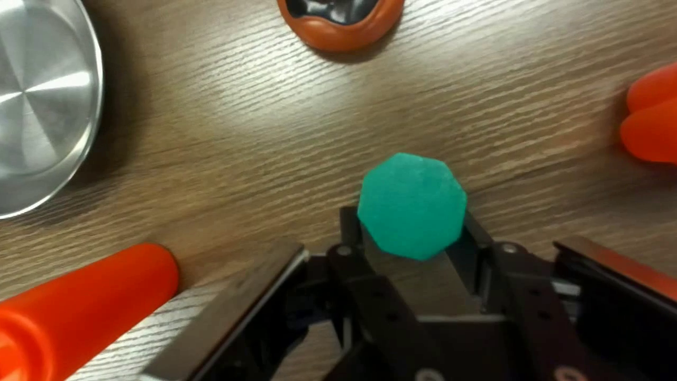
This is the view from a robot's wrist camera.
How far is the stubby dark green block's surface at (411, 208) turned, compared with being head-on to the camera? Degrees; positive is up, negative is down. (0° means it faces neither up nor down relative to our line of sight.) 2
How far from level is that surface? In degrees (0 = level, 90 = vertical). 8°
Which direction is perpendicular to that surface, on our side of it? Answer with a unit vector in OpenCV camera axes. [-0.11, -0.08, -0.99]
